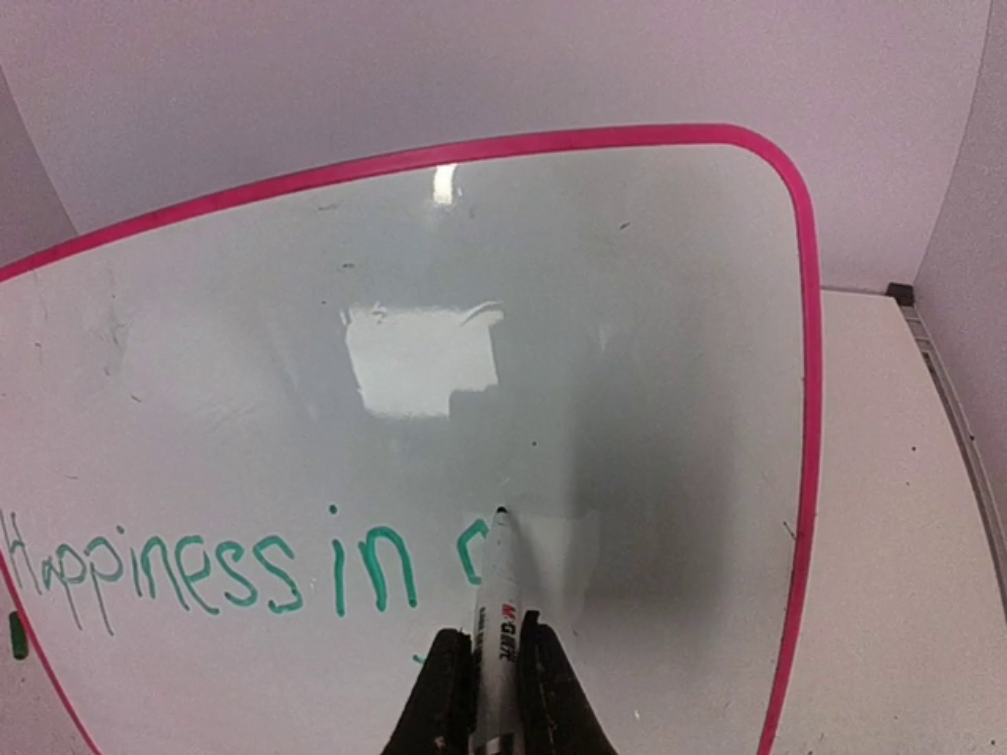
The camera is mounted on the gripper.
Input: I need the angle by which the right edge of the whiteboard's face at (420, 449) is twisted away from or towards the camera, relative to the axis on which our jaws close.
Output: towards by 5 degrees
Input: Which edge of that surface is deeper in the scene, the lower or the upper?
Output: lower
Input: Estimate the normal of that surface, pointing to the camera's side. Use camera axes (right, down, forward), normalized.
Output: x=-0.07, y=0.17, z=-0.98
